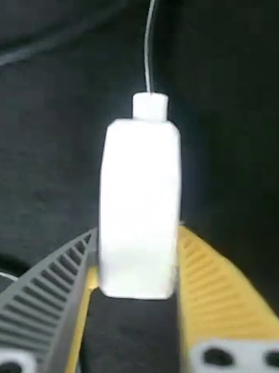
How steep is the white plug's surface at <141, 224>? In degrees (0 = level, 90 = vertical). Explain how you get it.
Normal (right, down, forward): (0.02, 0.27, -0.96)
Up: (0.03, 0.49, -0.87)
Result: 14 deg
